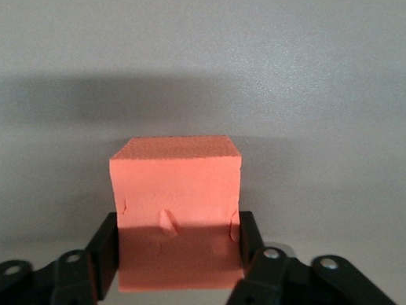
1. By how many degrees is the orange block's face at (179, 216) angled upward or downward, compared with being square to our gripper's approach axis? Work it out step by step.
Normal (right, down, forward): x=0.03, y=0.26, z=-0.96
Fingers: x=-0.01, y=-0.23, z=0.97
Result: 2° downward
